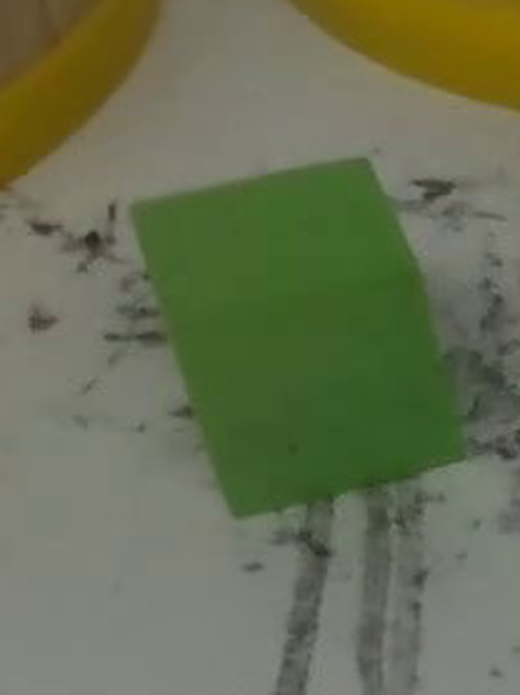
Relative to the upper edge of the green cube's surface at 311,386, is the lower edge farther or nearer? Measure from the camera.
farther
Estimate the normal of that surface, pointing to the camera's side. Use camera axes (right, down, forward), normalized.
[0.12, 0.48, -0.87]
